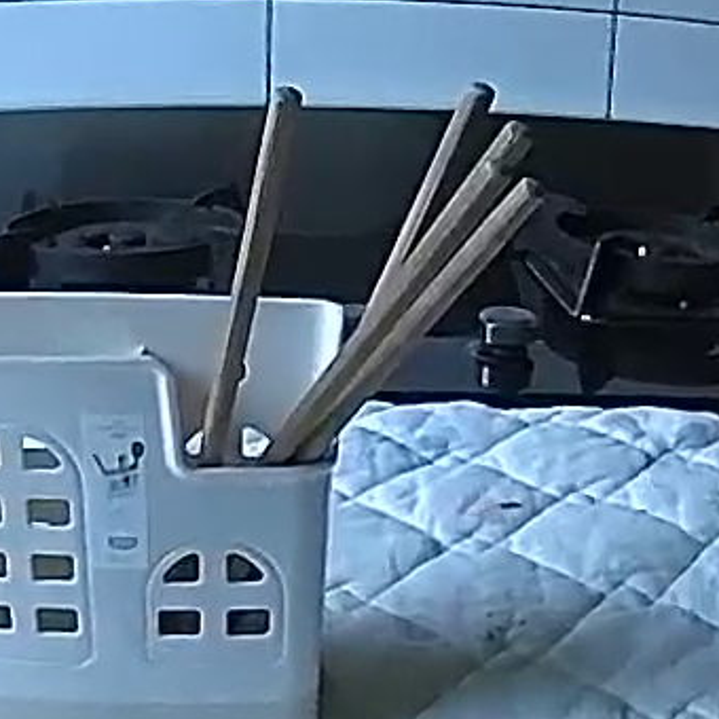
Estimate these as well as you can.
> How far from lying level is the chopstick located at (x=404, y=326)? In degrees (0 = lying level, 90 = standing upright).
49°
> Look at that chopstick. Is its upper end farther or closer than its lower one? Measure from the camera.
closer
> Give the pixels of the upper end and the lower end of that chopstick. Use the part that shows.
(x=536, y=188) and (x=272, y=466)
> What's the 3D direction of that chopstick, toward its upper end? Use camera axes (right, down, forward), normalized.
x=0.54, y=-0.58, z=-0.62
